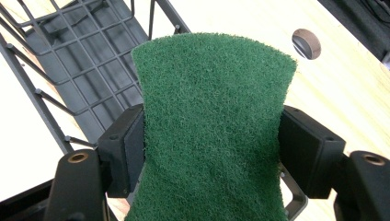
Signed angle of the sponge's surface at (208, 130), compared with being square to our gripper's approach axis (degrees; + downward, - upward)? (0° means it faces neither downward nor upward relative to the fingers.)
-19
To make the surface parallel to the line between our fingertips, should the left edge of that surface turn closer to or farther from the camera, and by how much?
turn it 2 degrees closer to the camera
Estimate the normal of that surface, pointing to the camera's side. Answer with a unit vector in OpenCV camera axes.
[-0.03, -0.03, -1.00]
